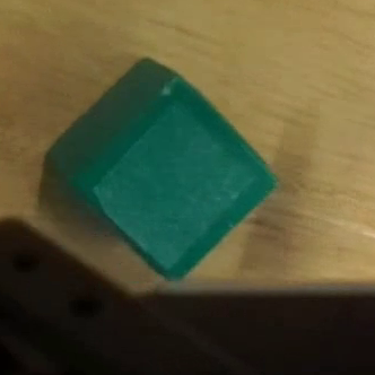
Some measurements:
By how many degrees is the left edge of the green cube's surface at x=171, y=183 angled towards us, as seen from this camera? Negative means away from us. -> 19
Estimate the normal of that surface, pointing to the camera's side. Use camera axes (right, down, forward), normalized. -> x=0.34, y=0.24, z=-0.91
